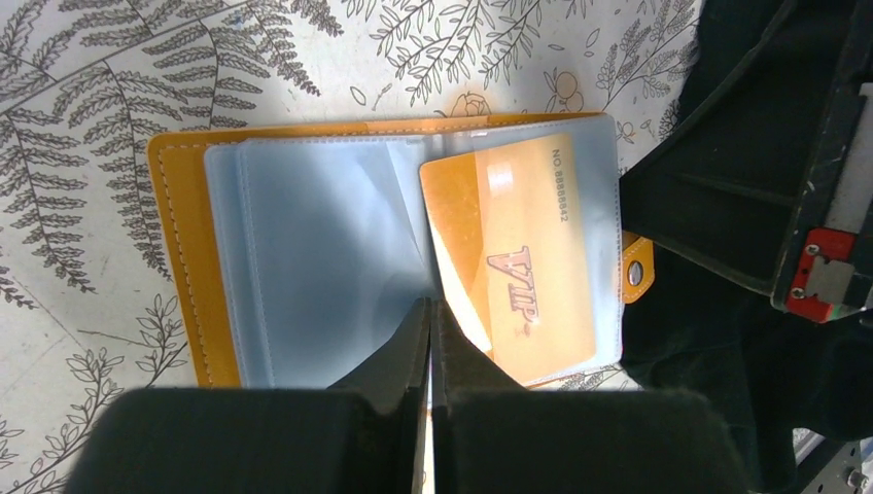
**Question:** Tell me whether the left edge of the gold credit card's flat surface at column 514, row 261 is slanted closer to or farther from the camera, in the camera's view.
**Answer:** closer

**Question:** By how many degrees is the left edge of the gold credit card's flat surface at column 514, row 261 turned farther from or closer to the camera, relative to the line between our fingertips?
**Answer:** 16 degrees closer

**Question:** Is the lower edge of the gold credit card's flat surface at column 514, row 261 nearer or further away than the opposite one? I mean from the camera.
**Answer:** further away

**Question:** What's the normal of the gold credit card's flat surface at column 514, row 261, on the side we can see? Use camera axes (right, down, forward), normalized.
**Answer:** (0.26, 0.15, -0.95)

